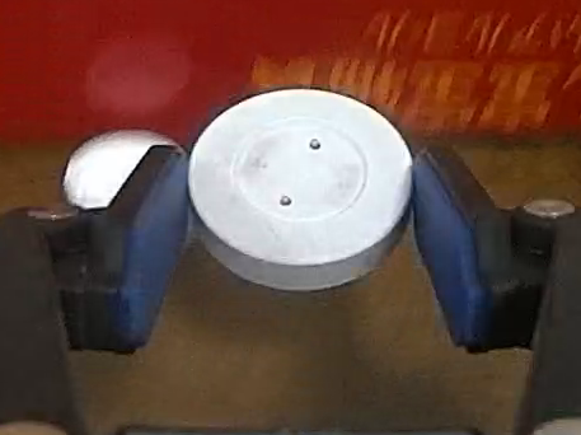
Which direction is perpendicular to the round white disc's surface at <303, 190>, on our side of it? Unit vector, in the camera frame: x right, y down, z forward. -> [-0.03, -0.49, -0.87]
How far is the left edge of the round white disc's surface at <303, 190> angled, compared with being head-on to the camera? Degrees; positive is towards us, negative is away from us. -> -2
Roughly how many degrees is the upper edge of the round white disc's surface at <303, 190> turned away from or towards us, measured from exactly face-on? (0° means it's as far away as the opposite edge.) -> Away by 31°.
